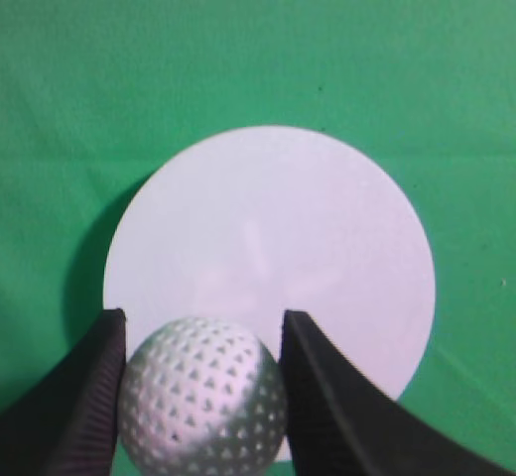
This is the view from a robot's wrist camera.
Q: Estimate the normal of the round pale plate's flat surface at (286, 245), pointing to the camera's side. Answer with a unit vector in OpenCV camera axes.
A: x=0.07, y=0.10, z=-0.99
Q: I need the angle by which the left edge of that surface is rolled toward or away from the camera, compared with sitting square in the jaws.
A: away from the camera by 2°
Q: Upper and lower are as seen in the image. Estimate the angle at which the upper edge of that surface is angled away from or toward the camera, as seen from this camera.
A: toward the camera by 6°
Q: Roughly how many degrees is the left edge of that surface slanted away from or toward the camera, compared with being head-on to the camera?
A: toward the camera by 8°
